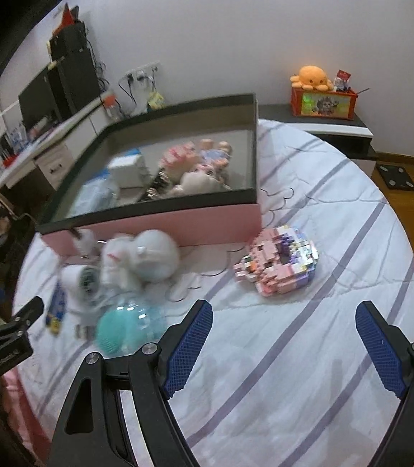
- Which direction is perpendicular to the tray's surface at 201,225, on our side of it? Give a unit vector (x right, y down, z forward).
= (-0.09, 0.77, -0.63)
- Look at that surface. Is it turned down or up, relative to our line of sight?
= down
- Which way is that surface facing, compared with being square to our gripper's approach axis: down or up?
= down
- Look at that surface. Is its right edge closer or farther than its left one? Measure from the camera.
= closer
